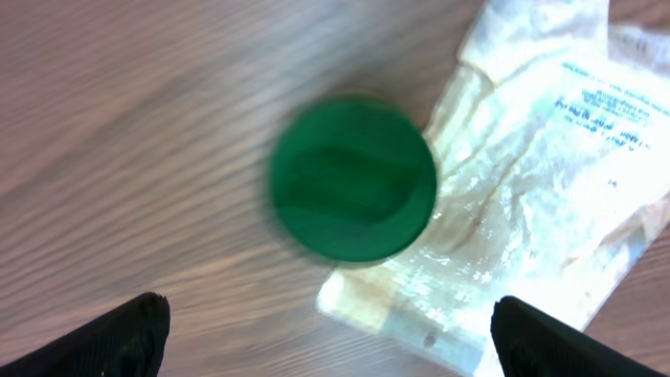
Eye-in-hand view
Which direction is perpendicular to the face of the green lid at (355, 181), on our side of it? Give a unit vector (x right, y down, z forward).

(-0.06, 0.30, -0.95)

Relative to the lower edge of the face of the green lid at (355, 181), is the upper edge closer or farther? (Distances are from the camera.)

Closer.

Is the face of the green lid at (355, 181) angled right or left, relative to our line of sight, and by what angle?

0 degrees.

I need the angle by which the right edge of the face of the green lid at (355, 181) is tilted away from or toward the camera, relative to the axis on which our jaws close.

Toward by 3 degrees.

